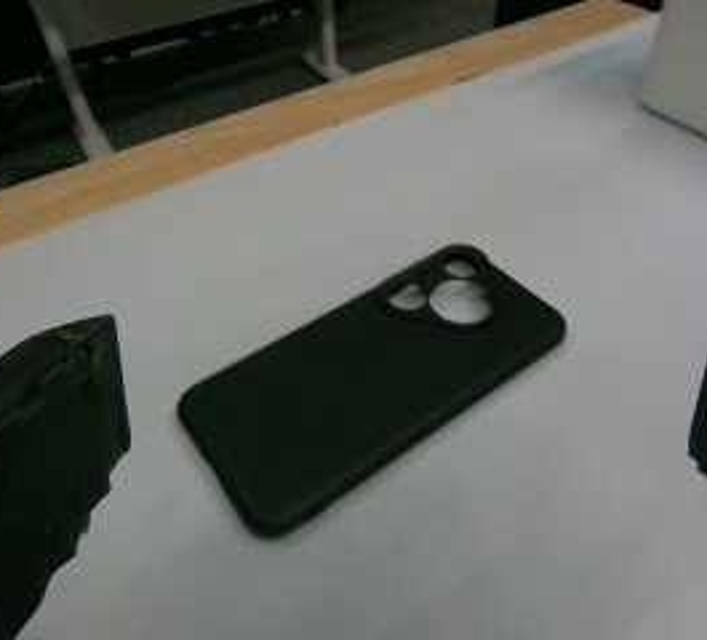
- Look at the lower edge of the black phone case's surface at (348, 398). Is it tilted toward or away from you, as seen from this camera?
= toward me
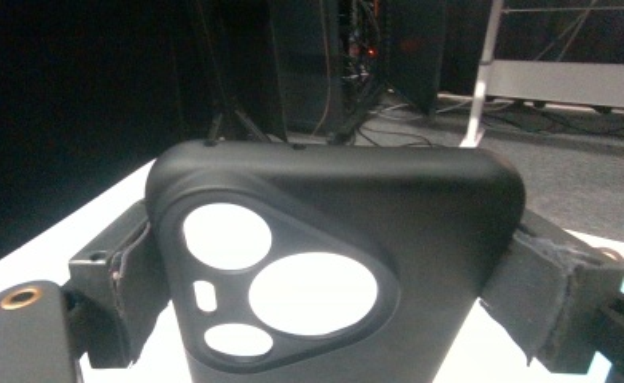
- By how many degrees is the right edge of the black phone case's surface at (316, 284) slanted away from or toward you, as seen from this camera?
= 4 deg away from me
